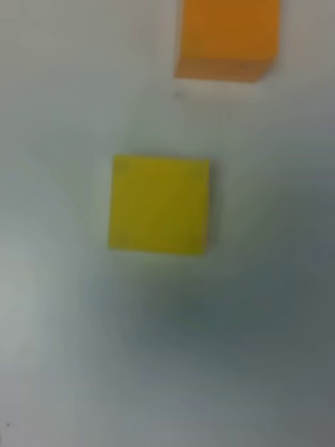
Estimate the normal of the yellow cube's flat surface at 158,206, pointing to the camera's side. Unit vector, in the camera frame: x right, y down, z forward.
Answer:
[0.11, -0.05, -0.99]
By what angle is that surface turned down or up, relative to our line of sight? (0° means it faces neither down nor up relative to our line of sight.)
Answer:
up by 4 degrees
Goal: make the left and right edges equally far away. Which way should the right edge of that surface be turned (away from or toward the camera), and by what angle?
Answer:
turn it toward the camera by 6 degrees
